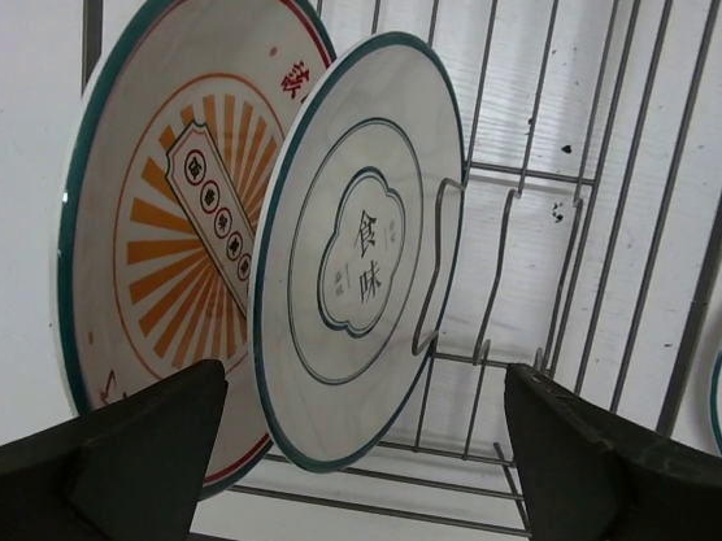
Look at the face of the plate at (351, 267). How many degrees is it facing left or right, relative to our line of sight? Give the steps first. Normal (right, down, forward): (0.86, 0.18, -0.47)
Result: right by 60 degrees
